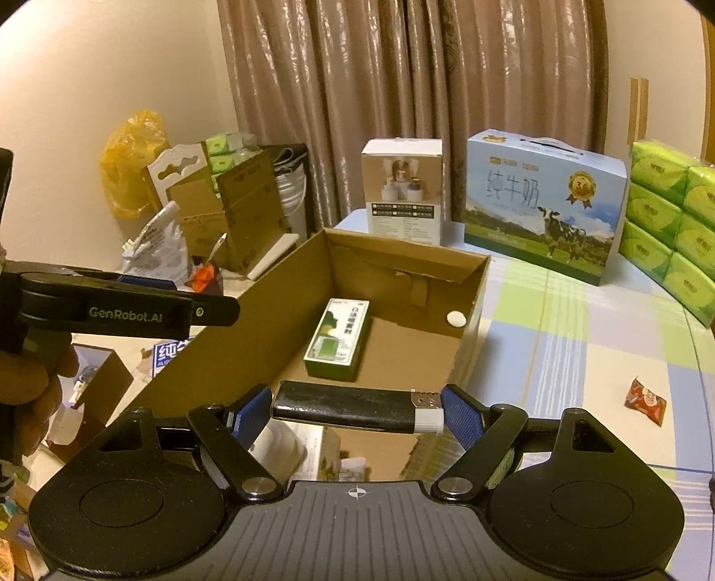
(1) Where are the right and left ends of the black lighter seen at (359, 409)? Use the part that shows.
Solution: (445, 414) and (273, 400)
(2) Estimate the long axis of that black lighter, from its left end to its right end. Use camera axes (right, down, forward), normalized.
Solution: [1.00, 0.07, -0.06]
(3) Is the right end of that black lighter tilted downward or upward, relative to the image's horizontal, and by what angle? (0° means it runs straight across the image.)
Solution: downward by 5°
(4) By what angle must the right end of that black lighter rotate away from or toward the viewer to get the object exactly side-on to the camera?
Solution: turn it away from the viewer by 1°
